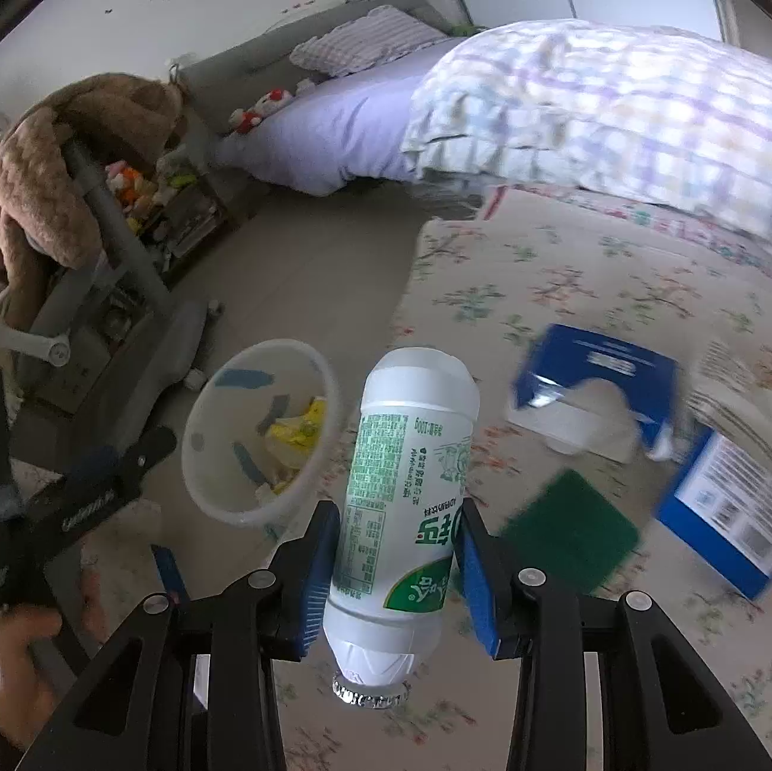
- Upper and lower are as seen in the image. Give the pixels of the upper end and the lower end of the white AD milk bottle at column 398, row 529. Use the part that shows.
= column 429, row 348 and column 365, row 706
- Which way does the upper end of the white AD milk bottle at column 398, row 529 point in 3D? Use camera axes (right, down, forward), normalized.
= x=0.18, y=-0.94, z=0.30
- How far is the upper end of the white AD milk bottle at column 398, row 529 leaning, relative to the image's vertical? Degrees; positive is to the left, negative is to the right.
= -10
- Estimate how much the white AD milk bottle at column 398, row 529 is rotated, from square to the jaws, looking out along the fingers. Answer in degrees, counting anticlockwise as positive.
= -11
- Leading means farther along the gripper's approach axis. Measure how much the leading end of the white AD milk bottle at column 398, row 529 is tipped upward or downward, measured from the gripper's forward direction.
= 62° up
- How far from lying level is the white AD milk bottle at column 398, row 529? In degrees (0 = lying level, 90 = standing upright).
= 10°
